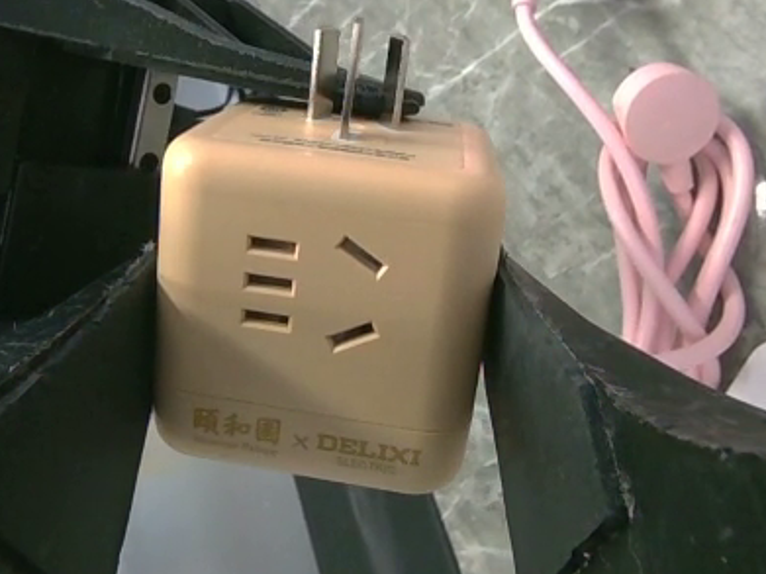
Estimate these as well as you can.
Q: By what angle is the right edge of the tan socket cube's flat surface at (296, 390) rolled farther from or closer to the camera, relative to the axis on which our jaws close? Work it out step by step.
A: Normal (right, down, forward): x=-0.05, y=0.35, z=-0.94
Line between the fingertips: x=1.00, y=0.00, z=0.03
Result: 5° closer.
